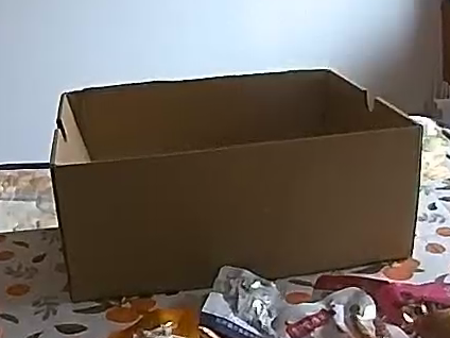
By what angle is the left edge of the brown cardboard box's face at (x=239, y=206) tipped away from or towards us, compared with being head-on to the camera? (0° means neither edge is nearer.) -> Towards by 14 deg
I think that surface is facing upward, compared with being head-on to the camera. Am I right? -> No
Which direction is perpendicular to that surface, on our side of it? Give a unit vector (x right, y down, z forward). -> [0.20, 0.39, -0.90]
